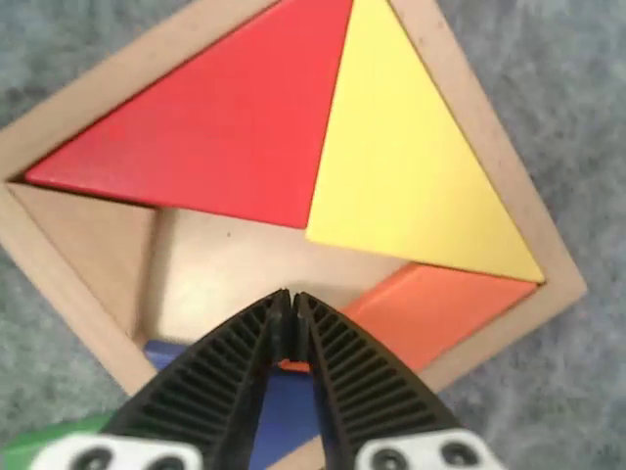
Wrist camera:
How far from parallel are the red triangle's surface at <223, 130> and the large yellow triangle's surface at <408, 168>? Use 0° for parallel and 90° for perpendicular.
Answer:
2°.
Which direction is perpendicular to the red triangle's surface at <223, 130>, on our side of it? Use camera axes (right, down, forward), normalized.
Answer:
(0.09, 0.16, -0.98)
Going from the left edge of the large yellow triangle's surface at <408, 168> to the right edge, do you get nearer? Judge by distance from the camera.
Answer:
No.
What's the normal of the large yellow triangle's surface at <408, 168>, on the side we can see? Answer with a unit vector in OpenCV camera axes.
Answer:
(0.11, 0.18, -0.98)
